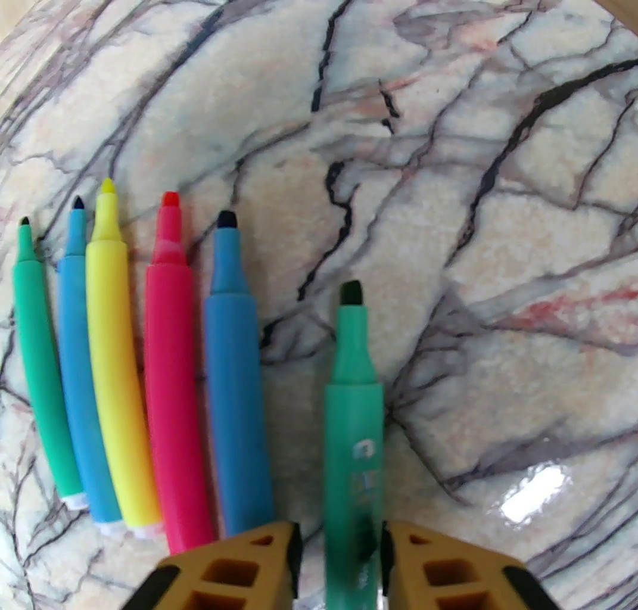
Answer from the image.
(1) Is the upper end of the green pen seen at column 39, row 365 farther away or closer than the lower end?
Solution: farther away
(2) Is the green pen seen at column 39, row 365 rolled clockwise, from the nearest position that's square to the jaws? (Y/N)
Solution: N
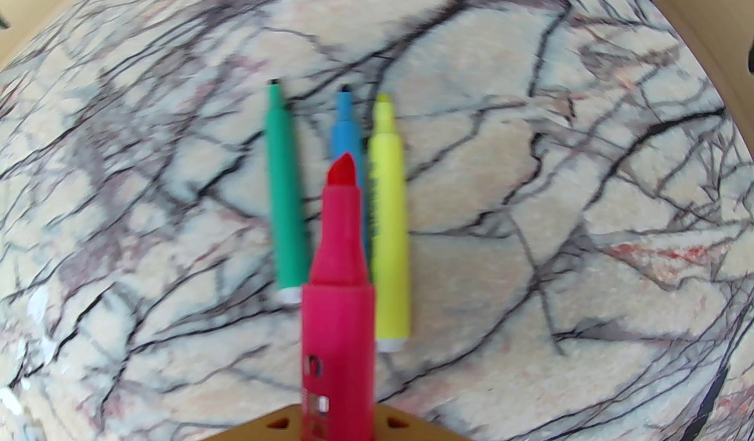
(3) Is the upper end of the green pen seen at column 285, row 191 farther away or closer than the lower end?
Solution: farther away
